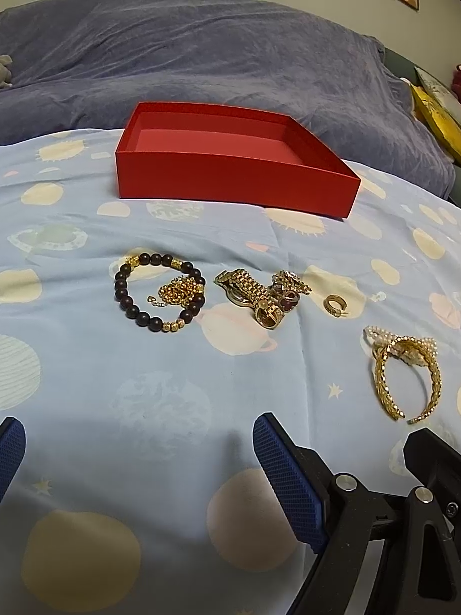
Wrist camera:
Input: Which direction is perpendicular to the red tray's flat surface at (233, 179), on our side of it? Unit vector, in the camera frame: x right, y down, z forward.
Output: x=0.10, y=0.77, z=-0.63
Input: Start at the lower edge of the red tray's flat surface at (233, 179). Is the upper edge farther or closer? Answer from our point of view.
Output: Closer
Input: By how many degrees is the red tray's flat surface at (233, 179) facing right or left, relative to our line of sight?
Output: 10 degrees right
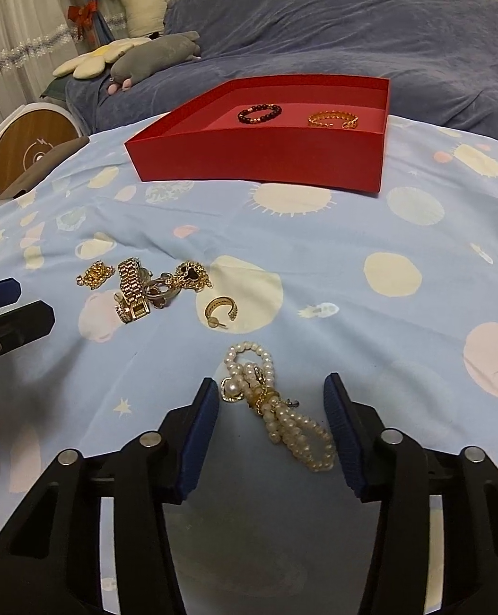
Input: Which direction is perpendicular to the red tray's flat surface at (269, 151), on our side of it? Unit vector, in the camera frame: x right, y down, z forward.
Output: x=-0.38, y=0.81, z=-0.45
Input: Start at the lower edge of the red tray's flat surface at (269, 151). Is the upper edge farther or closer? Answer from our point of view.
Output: Closer
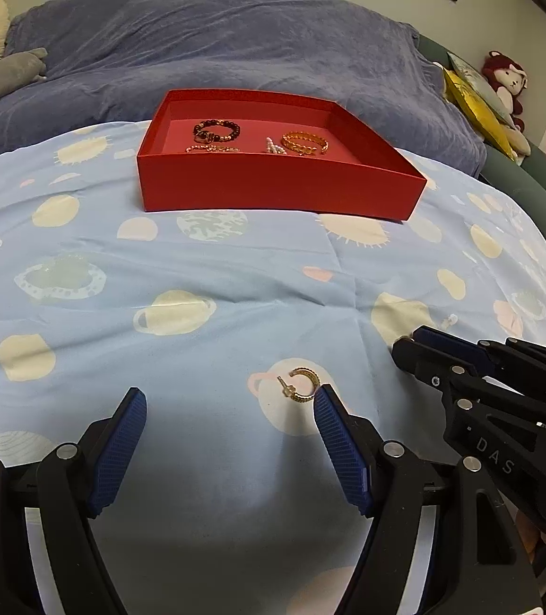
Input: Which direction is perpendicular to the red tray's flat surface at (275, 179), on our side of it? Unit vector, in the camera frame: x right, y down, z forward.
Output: x=0.16, y=0.82, z=-0.54
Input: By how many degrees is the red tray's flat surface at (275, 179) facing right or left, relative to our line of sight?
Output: 13 degrees right
